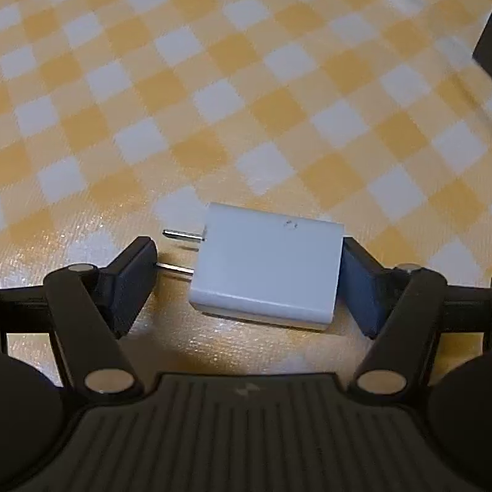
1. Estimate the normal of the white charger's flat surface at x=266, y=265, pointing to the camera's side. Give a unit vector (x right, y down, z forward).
[-0.04, -0.24, -0.97]
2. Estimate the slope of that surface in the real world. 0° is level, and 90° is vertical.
1°.
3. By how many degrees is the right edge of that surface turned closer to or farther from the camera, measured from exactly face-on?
0°.
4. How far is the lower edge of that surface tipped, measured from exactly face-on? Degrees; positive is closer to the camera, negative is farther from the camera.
12
